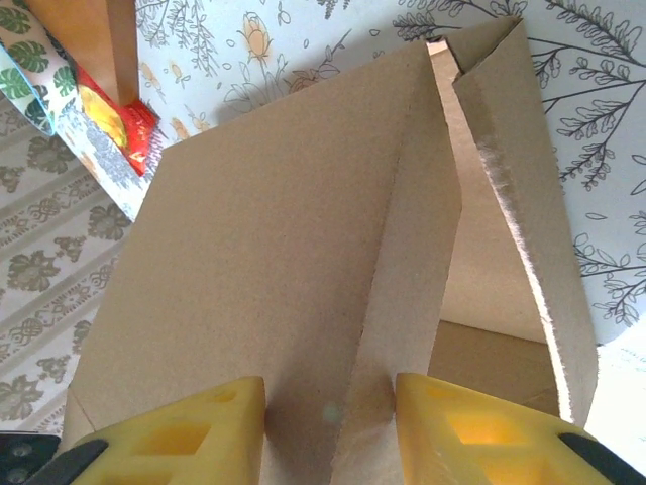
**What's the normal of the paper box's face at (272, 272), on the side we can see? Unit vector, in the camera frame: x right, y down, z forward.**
[-0.69, -0.34, -0.65]

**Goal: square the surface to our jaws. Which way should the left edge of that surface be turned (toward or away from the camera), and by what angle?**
turn it toward the camera by 42°

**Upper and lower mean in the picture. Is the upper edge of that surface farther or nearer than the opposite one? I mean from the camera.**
farther

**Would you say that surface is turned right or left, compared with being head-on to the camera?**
left

